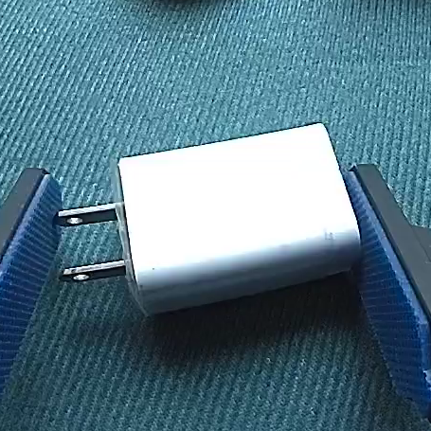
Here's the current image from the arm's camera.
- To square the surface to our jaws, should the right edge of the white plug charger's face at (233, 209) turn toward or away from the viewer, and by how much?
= turn it 1 degree away from the viewer
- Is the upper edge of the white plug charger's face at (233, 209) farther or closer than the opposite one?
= farther
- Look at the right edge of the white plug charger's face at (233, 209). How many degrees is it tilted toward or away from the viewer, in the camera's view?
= 2 degrees away
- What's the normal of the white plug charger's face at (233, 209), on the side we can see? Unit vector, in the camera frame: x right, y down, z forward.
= (0.00, -0.37, -0.93)
